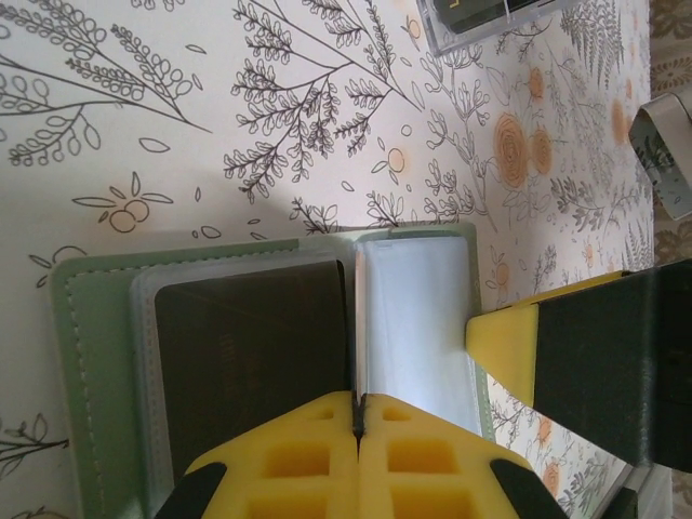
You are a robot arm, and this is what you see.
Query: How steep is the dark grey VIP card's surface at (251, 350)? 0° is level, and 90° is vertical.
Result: 2°
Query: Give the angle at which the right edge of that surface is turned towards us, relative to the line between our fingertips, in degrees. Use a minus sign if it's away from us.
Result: -43
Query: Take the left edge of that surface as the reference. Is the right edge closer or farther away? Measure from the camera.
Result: Farther away
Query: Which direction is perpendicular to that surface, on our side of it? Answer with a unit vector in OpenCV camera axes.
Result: x=0.67, y=-0.03, z=-0.75
